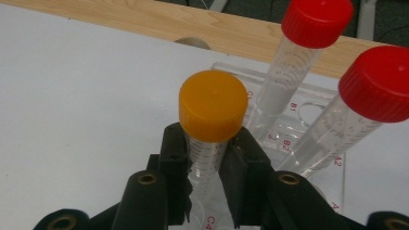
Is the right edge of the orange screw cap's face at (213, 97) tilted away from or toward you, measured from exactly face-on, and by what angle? 6° away
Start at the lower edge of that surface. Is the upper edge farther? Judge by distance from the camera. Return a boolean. True
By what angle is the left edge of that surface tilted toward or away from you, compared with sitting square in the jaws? 2° away
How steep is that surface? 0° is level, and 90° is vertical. 2°
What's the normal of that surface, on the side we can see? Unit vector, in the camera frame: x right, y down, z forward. [0.06, -0.54, -0.84]
